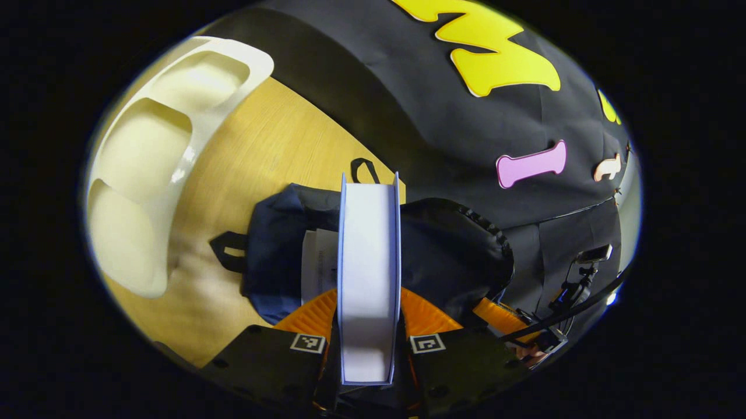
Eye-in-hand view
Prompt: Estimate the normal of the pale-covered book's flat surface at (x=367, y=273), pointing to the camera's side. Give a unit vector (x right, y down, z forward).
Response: [0.01, -0.26, -0.97]

